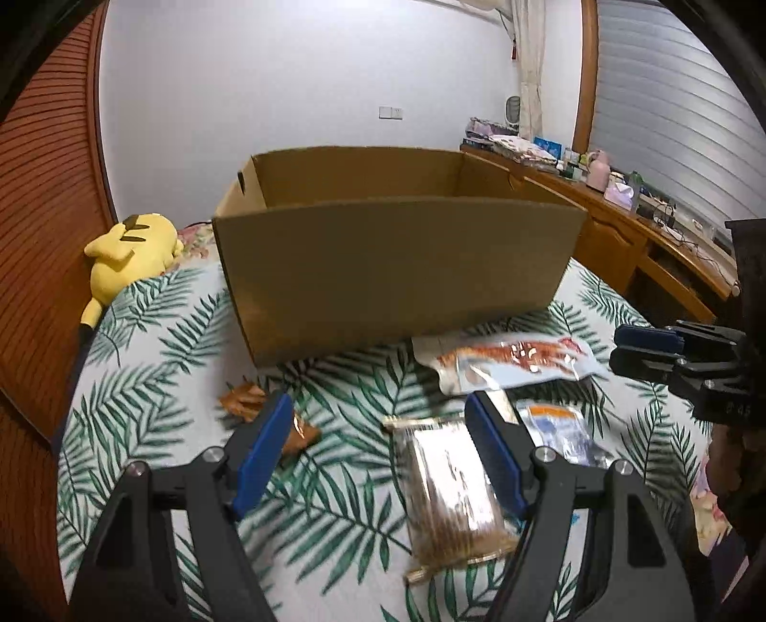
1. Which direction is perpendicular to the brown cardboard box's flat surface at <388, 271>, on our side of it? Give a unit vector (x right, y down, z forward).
(0.32, 0.64, -0.70)
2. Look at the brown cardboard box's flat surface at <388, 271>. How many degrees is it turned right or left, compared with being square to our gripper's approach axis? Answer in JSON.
{"direction": "right", "degrees": 20}
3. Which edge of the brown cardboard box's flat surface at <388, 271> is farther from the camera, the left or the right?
right
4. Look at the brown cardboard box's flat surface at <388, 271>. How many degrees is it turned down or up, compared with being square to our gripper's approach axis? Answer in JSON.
{"direction": "down", "degrees": 28}
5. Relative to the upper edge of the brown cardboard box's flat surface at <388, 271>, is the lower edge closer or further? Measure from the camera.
further
